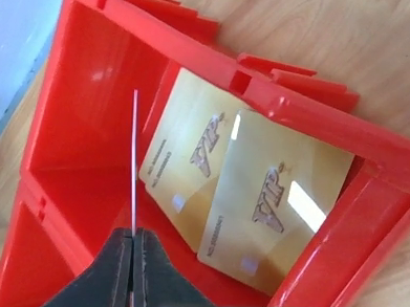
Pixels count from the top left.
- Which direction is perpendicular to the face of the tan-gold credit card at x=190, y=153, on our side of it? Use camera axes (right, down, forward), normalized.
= [-0.68, -0.01, -0.73]
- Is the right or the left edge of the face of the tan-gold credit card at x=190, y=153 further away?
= left
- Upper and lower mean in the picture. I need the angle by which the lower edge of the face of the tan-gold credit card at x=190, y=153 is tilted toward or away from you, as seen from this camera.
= toward by 1°
